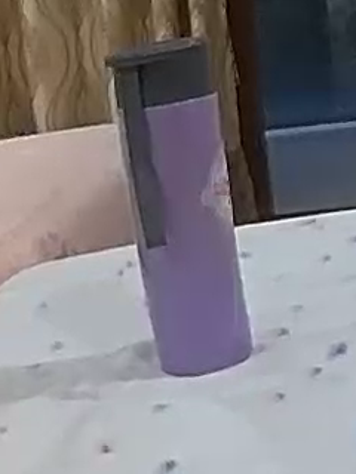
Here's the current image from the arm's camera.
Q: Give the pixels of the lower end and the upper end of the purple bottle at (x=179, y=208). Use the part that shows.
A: (x=214, y=372) and (x=155, y=42)
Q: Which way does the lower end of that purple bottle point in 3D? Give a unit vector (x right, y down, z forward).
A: [0.20, 0.93, 0.30]
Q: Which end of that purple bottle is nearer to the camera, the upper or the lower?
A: Upper.
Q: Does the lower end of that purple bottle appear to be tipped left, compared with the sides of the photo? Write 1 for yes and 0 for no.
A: 0
